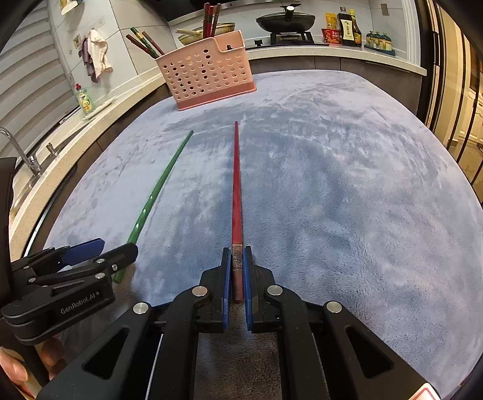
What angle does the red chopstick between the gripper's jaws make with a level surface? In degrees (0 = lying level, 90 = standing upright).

2 deg

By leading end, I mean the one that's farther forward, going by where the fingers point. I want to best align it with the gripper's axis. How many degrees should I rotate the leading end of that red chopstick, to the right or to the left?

turn it 1 deg right

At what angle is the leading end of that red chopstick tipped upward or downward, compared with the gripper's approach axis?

33 deg up

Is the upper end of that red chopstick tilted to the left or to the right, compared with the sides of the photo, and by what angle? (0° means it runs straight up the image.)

0 deg

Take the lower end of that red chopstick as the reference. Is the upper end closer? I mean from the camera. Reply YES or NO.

NO

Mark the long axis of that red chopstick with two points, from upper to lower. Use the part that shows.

(x=236, y=121) and (x=237, y=302)

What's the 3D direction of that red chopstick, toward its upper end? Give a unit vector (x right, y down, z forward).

x=-0.02, y=-0.72, z=0.69

